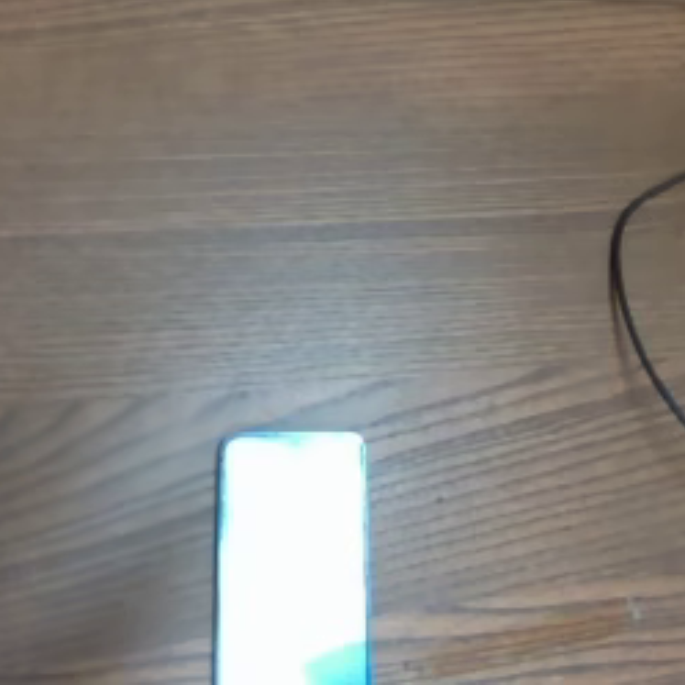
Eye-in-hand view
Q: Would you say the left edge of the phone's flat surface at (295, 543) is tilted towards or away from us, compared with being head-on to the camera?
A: towards us
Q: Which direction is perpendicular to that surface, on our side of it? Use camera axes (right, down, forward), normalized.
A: x=0.21, y=-0.19, z=-0.96
